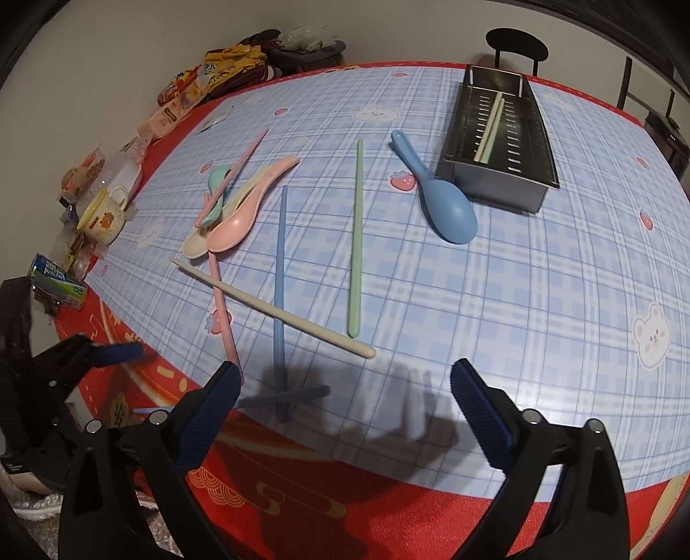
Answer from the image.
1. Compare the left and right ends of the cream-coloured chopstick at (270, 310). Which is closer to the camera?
right
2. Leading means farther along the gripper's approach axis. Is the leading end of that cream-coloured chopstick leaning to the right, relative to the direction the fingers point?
no
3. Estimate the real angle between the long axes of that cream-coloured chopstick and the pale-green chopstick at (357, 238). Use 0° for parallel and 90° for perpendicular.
67 degrees
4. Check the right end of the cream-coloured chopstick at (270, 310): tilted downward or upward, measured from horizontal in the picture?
down
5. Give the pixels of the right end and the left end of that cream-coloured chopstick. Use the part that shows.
(375, 355) and (169, 259)
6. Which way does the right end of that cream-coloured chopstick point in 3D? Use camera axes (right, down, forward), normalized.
[0.88, 0.29, -0.38]
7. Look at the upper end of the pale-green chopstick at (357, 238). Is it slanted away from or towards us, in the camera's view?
away
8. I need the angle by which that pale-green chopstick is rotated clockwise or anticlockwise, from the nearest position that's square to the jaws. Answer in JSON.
{"direction": "clockwise", "degrees": 4}
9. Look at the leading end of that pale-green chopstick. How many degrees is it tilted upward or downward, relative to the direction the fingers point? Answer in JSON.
{"direction": "up", "degrees": 49}
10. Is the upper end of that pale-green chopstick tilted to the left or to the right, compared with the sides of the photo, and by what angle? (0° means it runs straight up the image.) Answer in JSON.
{"direction": "right", "degrees": 2}
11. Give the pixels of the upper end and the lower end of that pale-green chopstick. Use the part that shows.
(360, 138) and (353, 337)
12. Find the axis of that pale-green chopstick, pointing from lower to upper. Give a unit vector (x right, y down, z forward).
[0.05, -0.88, 0.47]
